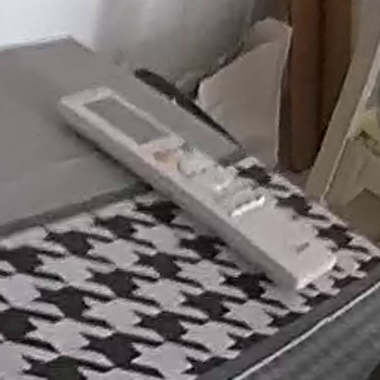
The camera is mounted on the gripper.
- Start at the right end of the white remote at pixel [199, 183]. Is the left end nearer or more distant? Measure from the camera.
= more distant
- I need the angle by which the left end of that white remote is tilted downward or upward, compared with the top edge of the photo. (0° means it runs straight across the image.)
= up by 36 degrees
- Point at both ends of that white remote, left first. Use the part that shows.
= [66, 92] and [327, 278]
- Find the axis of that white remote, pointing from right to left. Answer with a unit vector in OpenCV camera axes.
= (-0.77, -0.51, 0.39)
